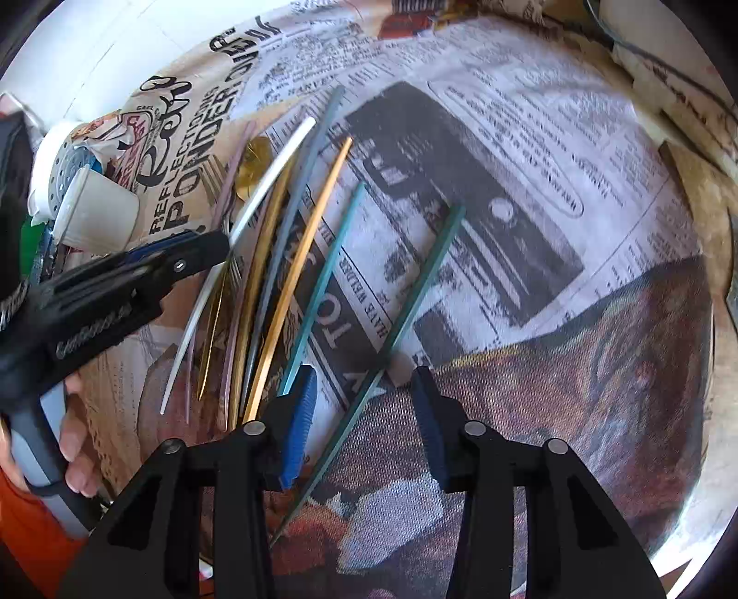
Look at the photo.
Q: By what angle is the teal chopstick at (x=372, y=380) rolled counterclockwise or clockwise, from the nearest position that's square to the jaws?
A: 28° clockwise
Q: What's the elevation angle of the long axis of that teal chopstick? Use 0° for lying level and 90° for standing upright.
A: 0°
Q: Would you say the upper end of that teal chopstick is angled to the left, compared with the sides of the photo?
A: nope
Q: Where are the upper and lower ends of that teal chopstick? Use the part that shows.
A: (x=460, y=204) and (x=271, y=545)
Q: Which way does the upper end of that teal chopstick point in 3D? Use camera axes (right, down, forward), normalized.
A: [0.46, -0.89, 0.03]
